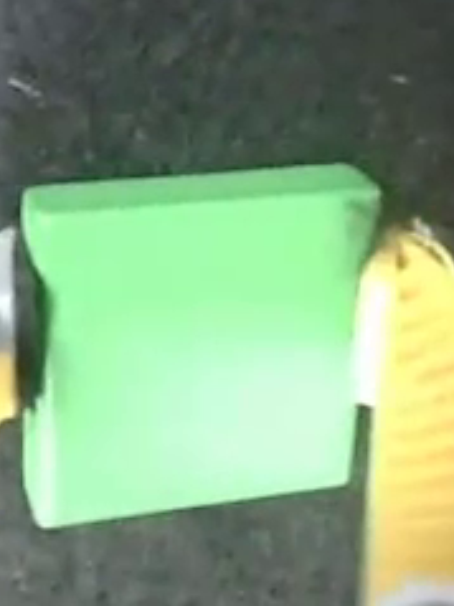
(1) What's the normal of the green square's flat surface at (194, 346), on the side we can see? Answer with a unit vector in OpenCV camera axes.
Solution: (0.29, 0.49, -0.82)
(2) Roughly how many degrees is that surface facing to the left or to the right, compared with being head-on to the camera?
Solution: 18 deg to the right
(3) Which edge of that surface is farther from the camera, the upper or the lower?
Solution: the lower edge
